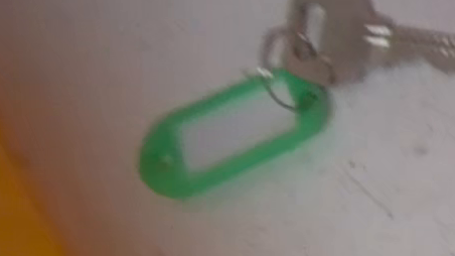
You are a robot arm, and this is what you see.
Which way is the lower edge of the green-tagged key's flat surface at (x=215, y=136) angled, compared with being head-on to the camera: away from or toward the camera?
toward
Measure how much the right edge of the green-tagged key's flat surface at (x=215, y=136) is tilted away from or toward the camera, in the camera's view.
37 deg toward
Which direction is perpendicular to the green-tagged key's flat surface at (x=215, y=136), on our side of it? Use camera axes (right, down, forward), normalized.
x=-0.58, y=-0.25, z=-0.77
